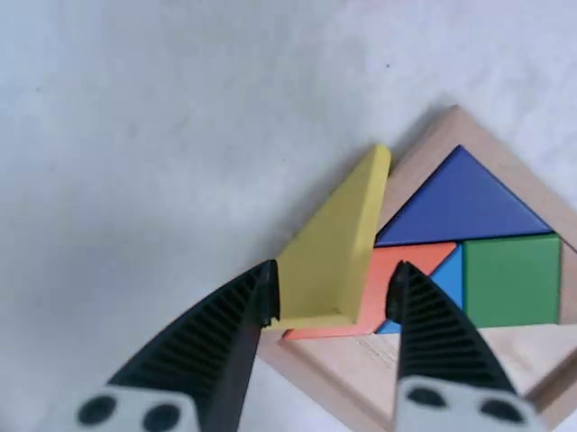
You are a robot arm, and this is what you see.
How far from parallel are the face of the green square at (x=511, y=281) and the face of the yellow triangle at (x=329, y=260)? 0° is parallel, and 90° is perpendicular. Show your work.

Normal (right, down, forward): [0.00, 0.23, -0.97]
Other normal: [-0.73, -0.54, -0.40]
Result: 74°

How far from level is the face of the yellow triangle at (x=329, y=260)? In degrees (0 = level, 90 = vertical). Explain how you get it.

Normal (right, down, forward): [-0.73, -0.54, -0.40]
Up: [0.00, 0.18, -0.98]
Result: 73°

